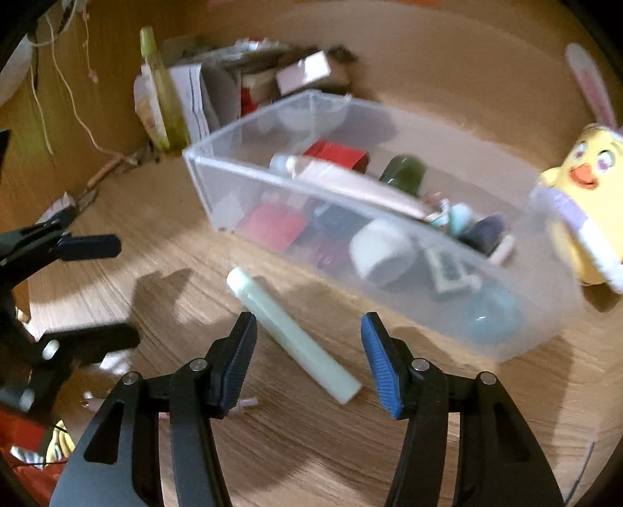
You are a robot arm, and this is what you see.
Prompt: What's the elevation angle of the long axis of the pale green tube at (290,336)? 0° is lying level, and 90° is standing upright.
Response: 1 deg.

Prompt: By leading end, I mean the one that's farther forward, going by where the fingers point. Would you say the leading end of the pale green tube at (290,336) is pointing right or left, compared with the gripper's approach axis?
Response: Left.

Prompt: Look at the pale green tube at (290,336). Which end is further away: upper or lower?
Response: The upper end.

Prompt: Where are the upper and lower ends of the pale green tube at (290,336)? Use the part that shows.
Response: (231,271) and (353,396)

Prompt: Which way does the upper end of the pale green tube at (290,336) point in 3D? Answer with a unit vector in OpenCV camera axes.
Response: (-0.69, -0.54, 0.48)

